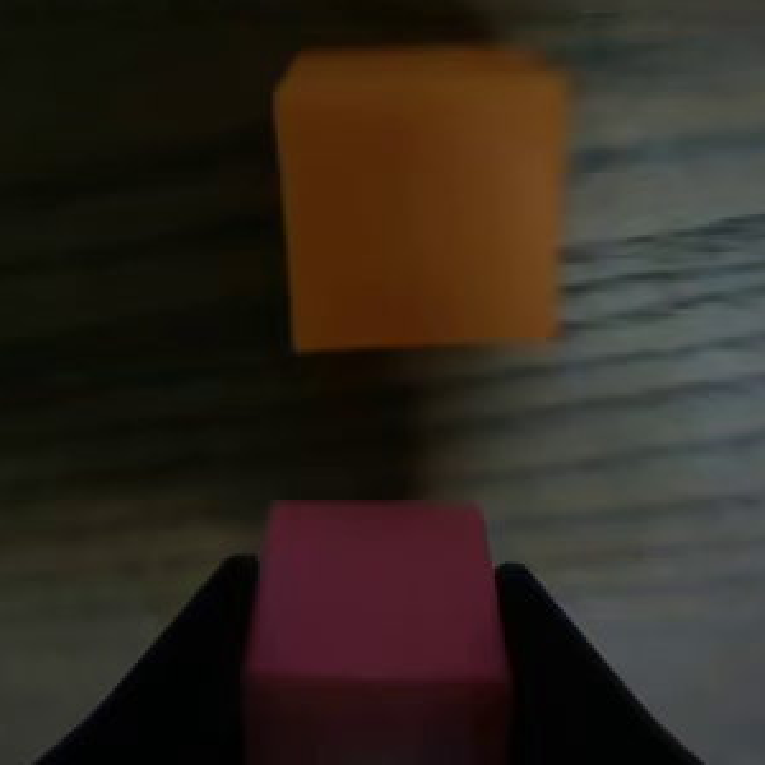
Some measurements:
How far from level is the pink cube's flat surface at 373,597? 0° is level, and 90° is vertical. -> 86 degrees
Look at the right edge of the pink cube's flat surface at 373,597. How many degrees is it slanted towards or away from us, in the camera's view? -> 2 degrees away from us
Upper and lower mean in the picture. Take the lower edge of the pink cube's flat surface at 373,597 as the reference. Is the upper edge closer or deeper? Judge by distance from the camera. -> Deeper
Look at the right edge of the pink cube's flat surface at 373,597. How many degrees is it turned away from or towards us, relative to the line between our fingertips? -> 2 degrees away from us
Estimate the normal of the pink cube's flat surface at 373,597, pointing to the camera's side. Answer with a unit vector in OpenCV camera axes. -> [0.03, -0.85, -0.53]
